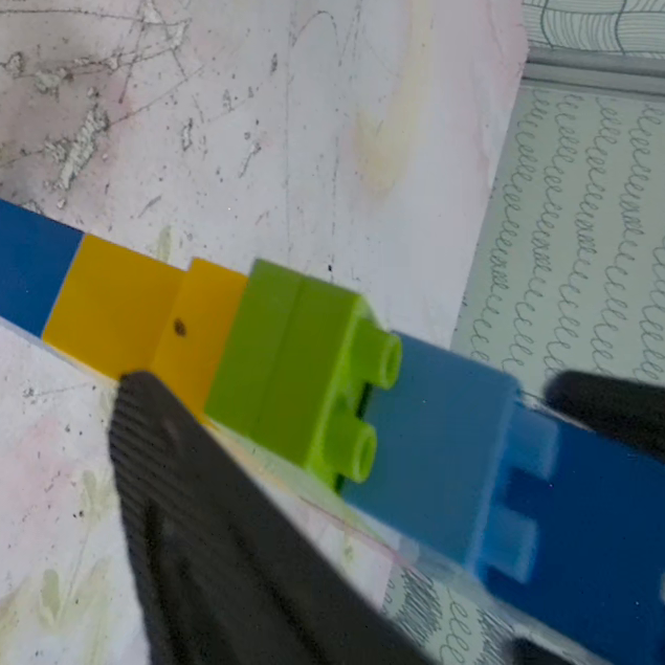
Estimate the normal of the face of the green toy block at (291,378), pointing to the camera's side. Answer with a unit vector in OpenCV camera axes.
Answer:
(-0.34, -0.23, -0.91)
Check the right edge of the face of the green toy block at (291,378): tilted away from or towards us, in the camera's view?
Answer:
Towards.
